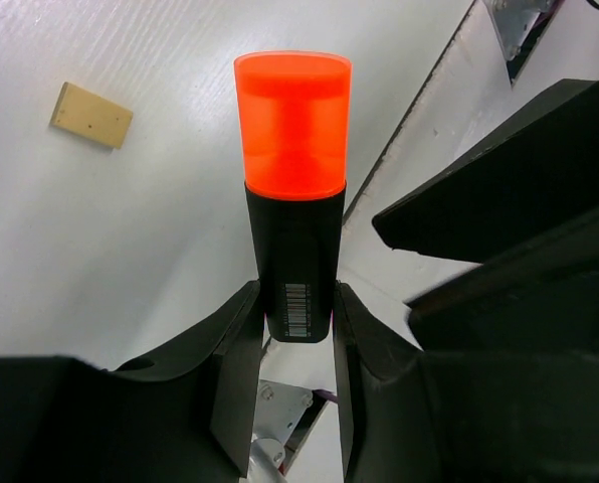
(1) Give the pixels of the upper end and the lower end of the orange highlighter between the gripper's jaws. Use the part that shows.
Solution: (296, 51) and (297, 342)
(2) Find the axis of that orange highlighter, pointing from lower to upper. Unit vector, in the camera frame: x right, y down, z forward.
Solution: [0.00, -0.74, -0.68]
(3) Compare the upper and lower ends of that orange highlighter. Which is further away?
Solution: the lower end
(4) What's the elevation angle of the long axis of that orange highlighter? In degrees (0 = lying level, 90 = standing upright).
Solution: 15 degrees
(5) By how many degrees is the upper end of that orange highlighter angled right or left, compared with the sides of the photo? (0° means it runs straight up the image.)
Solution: 0 degrees
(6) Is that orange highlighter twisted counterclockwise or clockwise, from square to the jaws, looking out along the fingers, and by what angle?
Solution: clockwise by 2 degrees
